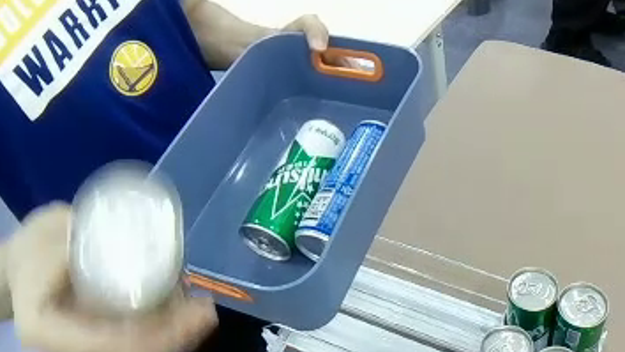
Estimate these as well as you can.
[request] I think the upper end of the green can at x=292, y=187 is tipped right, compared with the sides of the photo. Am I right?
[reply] Yes
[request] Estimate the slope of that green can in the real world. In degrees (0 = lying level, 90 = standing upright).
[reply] 4°
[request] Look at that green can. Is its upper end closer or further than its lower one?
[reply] Further
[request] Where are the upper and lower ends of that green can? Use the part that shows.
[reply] x=329, y=123 and x=255, y=253
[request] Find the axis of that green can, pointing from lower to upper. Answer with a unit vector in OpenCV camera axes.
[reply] x=0.43, y=-0.77, z=0.47
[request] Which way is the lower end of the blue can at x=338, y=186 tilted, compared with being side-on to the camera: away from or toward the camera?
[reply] Toward the camera
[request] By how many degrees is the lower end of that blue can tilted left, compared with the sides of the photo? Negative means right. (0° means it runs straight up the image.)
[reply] 29
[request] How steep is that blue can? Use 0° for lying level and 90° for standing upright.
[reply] 0°
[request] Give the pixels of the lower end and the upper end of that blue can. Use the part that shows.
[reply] x=302, y=254 and x=376, y=119
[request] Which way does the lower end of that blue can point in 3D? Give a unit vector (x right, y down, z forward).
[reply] x=-0.41, y=0.73, z=-0.55
